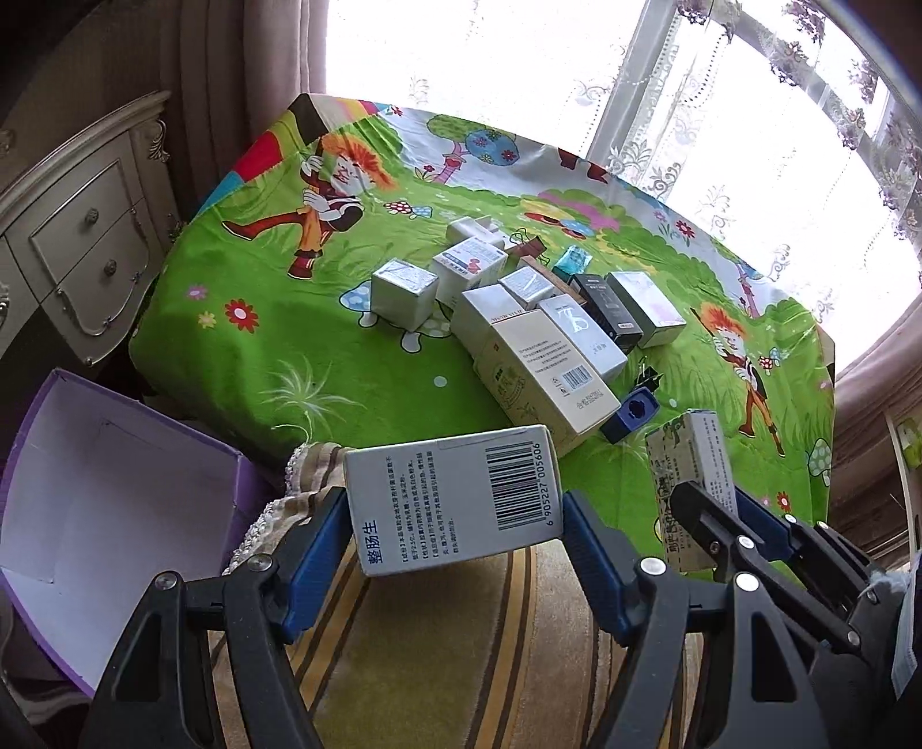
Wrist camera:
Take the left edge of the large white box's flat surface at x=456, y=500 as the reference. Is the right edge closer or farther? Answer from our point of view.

farther

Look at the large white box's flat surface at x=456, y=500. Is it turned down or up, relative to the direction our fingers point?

up

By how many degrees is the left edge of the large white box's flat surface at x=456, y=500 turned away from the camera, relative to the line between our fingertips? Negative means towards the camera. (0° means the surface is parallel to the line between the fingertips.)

-8

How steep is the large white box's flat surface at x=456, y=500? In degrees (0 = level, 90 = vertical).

16°

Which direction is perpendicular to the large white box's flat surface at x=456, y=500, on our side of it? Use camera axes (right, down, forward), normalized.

(0.17, -0.34, -0.93)

